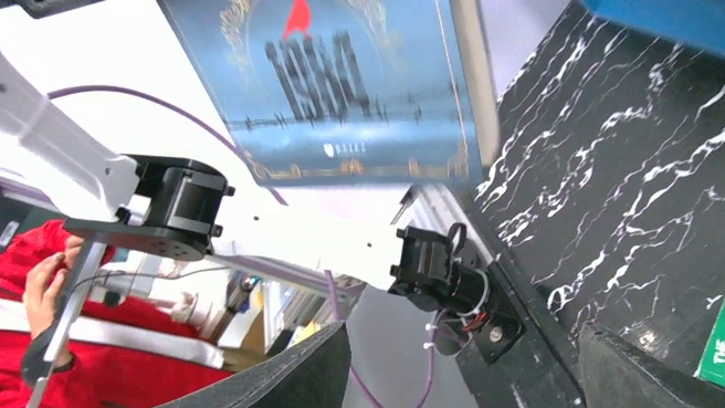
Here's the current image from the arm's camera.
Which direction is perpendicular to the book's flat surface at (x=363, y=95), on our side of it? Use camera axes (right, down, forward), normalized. (-0.38, 0.60, -0.71)
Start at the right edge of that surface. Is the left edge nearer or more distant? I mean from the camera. more distant
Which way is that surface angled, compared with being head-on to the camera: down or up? down
